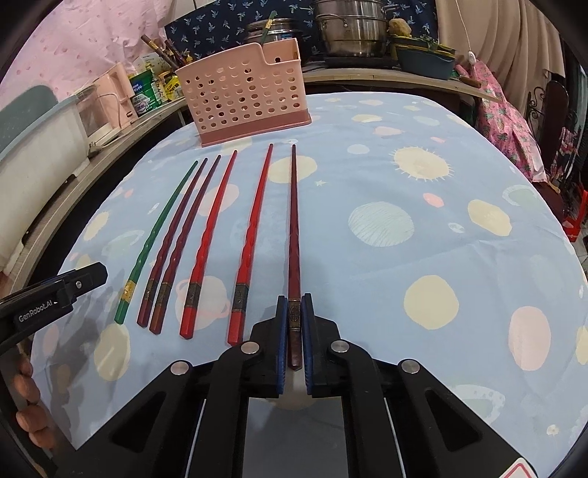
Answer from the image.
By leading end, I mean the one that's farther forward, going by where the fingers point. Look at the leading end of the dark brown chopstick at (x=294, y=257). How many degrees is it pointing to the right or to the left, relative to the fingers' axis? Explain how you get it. Ends: upper (x=293, y=144); lower (x=295, y=370)
Axis, lower to upper (right, down, forward): x=0.00, y=-0.73, z=0.68
Fingers: x=0.00, y=-0.22, z=0.98
Result: Left by 1°
